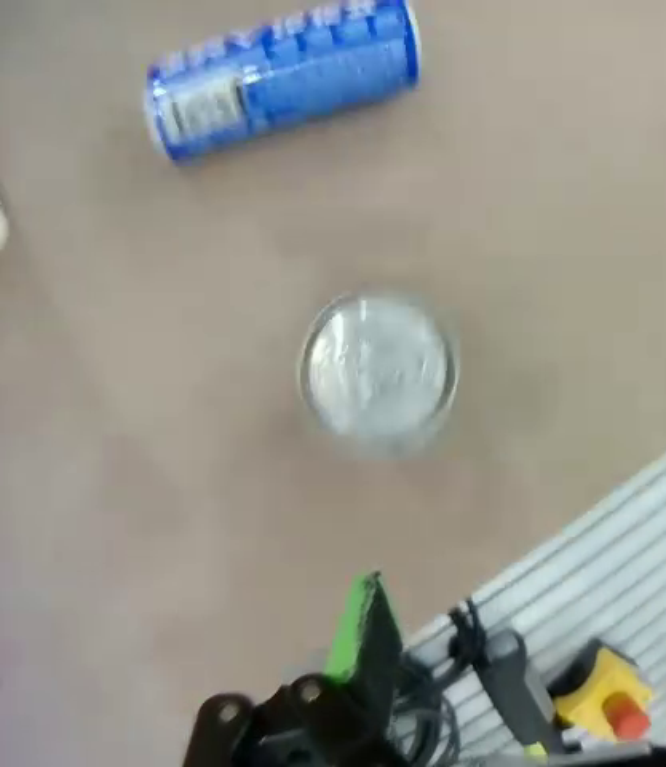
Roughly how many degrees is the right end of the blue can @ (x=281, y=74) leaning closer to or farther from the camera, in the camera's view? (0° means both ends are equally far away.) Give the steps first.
Ends: right (x=419, y=40); left (x=147, y=123)
Axis, left to right (right, down, forward): (0.95, -0.32, -0.08)
Result: 1 deg closer

